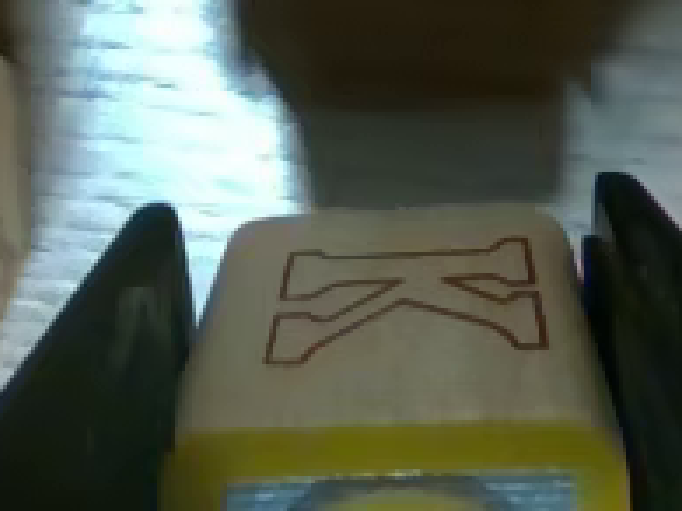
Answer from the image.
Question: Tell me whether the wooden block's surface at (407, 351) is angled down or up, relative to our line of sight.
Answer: up

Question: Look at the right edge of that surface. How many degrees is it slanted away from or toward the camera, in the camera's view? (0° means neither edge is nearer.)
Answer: toward by 3 degrees

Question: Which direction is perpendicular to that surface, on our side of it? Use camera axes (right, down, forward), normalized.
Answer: x=-0.06, y=-0.78, z=-0.63

